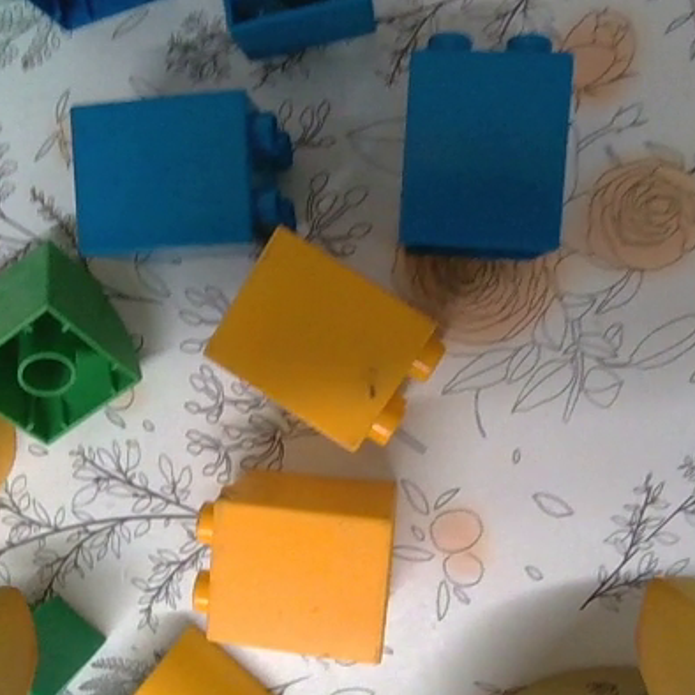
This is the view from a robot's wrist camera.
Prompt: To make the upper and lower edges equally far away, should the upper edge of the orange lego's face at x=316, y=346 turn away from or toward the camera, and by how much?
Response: Turn it 3° away from the camera.

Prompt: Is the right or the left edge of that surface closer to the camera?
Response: Right.

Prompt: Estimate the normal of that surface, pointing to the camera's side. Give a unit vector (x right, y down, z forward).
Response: (-0.10, 0.06, -0.99)

